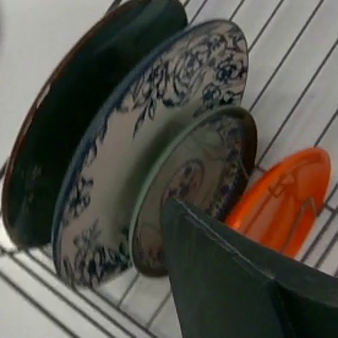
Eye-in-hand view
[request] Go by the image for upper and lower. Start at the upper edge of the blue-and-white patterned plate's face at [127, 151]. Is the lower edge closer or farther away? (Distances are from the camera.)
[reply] Farther away.
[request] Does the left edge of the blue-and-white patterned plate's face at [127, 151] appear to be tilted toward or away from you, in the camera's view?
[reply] Toward.
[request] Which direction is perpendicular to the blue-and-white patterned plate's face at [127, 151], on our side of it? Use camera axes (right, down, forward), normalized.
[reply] [0.78, 0.50, -0.38]
